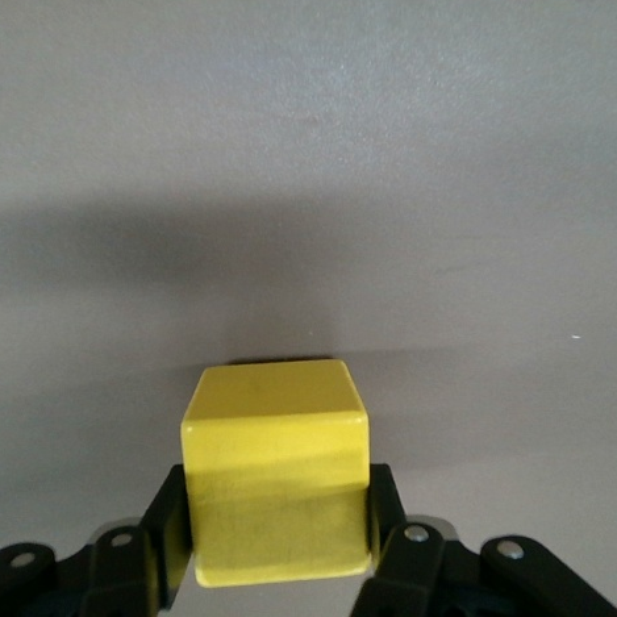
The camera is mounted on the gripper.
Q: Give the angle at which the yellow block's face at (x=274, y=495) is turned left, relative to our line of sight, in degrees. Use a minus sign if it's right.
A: 3
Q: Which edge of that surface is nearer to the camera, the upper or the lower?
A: The upper edge.
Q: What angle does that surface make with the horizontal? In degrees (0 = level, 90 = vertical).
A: 9°.
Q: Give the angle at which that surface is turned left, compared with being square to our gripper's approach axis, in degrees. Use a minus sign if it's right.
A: -1
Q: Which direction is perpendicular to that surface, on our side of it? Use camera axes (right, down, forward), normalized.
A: x=0.01, y=0.12, z=-0.99
